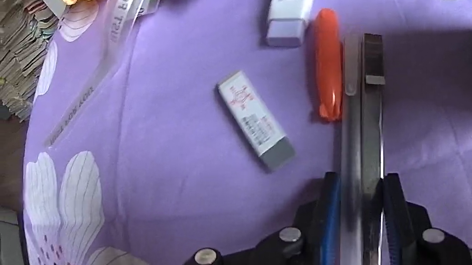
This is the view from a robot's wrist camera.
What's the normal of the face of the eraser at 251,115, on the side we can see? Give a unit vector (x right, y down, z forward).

(-0.37, -0.34, -0.87)

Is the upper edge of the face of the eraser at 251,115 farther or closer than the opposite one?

Farther.

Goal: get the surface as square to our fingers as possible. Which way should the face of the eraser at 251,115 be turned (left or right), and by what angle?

Turn it 3° left.

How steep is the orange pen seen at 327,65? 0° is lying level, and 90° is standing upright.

5°.

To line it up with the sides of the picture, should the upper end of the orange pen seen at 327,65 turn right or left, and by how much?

Turn it 3° right.

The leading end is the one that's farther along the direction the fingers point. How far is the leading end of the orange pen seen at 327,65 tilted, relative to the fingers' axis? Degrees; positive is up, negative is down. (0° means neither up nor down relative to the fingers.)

57

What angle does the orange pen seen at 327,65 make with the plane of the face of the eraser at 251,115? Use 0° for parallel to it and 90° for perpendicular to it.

6°.

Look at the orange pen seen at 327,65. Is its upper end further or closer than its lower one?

Further.

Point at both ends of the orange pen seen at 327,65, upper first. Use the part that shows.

325,8 and 331,122

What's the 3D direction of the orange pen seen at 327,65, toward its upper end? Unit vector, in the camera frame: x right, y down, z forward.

(0.03, -0.97, 0.25)

